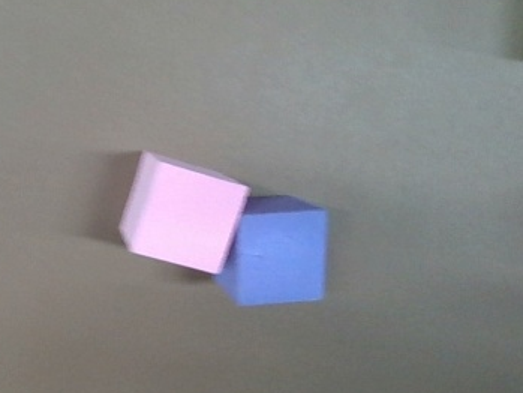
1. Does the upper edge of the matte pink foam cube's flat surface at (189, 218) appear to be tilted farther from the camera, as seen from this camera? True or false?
false
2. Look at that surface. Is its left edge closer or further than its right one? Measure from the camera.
closer
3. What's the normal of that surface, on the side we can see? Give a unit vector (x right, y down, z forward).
(0.35, 0.14, -0.93)
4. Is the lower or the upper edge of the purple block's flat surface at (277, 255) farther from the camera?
the lower edge
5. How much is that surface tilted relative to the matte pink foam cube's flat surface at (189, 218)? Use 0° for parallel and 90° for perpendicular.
1 deg
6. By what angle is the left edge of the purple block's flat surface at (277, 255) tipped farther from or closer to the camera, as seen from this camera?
closer to the camera by 22 deg
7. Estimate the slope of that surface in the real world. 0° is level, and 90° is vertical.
0 deg
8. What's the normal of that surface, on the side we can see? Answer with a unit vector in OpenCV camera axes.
(0.35, 0.12, -0.93)
